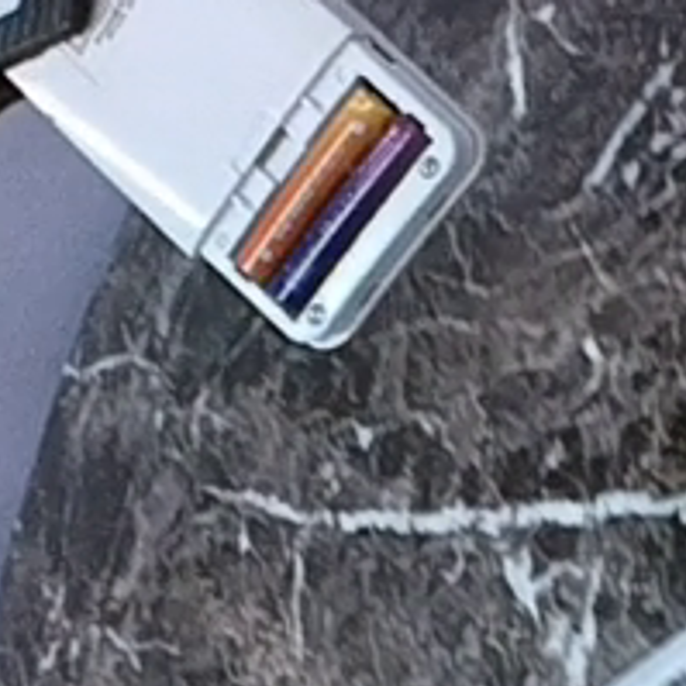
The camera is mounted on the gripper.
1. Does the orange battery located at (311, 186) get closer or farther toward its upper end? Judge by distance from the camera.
Closer.
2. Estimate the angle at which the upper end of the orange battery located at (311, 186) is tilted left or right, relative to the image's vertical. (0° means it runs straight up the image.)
37 degrees right.
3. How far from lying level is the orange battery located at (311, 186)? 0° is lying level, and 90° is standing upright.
0 degrees.
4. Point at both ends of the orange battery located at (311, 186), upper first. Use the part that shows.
(381, 97) and (246, 278)
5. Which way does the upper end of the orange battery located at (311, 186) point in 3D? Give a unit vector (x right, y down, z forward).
[0.54, -0.73, -0.42]
